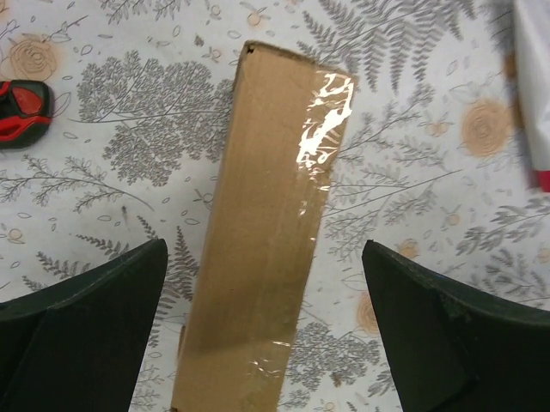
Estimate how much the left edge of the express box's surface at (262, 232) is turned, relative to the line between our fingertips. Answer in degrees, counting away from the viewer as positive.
-6
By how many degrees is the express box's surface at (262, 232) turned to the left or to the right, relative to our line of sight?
To the right by 5°.
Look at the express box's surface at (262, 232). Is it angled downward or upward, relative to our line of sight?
Downward.
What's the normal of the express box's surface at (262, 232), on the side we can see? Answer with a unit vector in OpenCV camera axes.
x=0.12, y=0.11, z=-0.99
